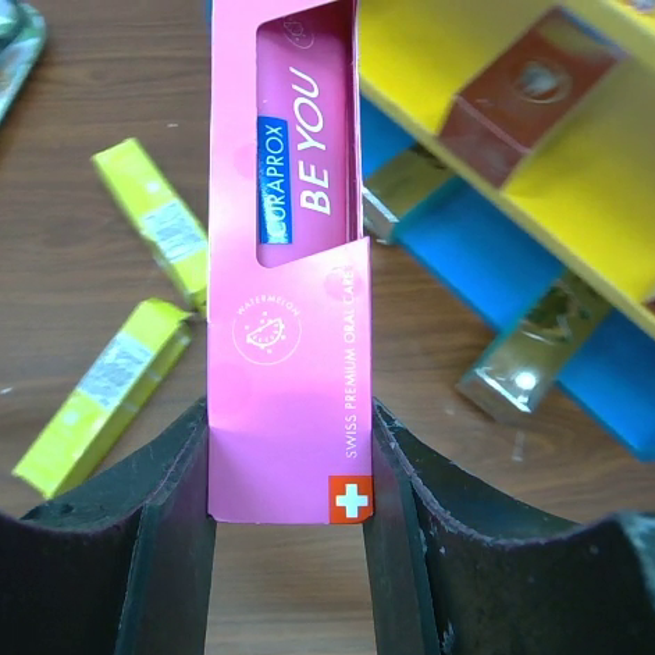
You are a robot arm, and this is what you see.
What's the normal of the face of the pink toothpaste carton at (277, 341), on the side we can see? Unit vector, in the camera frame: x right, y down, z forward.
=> [0.04, -0.15, -0.99]
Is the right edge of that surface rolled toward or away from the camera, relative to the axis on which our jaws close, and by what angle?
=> Toward by 1°.
